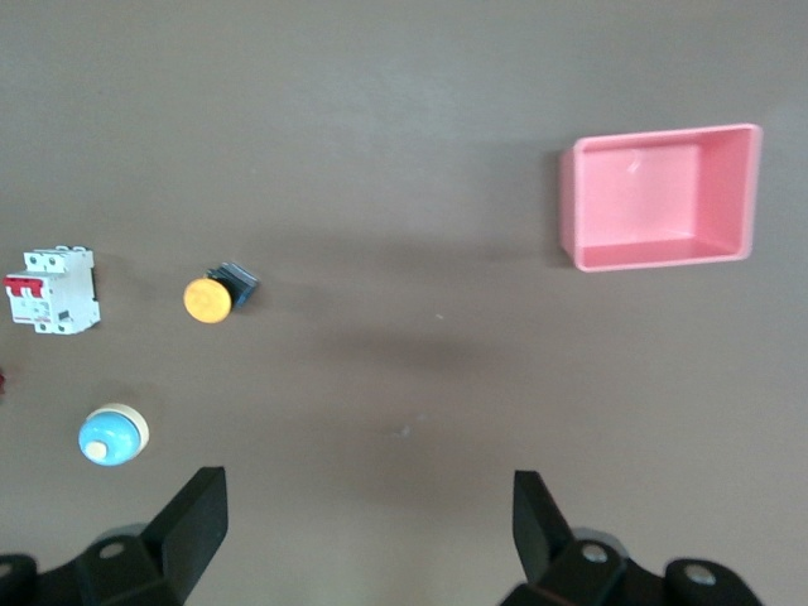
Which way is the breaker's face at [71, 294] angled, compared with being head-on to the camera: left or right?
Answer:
Right
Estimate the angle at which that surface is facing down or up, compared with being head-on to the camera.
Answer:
7 deg down
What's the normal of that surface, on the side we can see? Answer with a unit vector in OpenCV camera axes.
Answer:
x=1.00, y=0.08, z=-0.06
